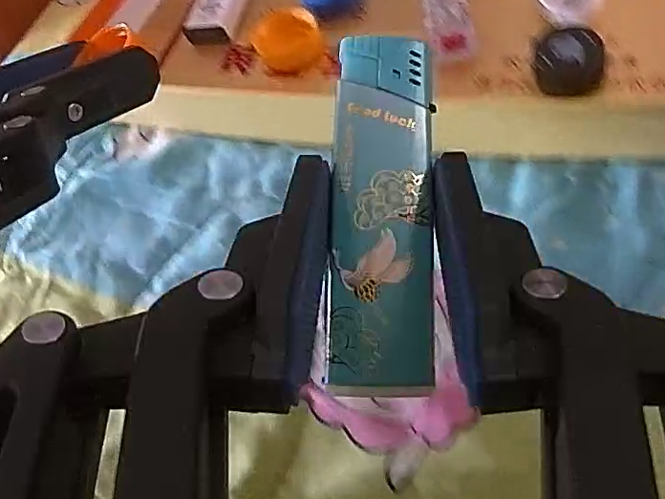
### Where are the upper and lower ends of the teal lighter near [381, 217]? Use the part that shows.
[382, 36] and [379, 396]

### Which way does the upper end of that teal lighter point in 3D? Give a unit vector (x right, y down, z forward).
(0.04, -0.98, 0.18)

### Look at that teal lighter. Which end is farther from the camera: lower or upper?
the upper end

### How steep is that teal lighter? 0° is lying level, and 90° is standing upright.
14°

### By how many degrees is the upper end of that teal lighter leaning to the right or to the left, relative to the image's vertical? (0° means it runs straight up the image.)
0°

